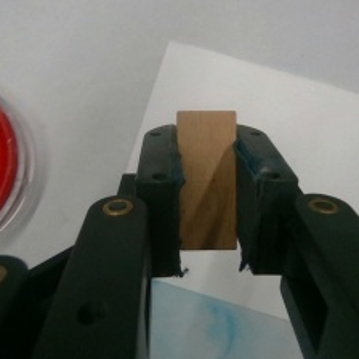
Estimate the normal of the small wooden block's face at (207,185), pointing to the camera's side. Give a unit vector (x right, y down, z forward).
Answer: x=-0.01, y=0.14, z=-0.99
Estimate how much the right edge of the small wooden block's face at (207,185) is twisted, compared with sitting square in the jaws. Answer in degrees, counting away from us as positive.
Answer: 0
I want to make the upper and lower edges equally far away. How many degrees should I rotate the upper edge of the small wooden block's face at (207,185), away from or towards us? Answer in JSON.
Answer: {"turn": "away", "degrees": 9}
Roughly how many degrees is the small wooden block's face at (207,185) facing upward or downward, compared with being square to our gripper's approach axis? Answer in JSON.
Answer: {"direction": "up", "degrees": 9}
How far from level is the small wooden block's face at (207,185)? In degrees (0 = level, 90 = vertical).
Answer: 16°.
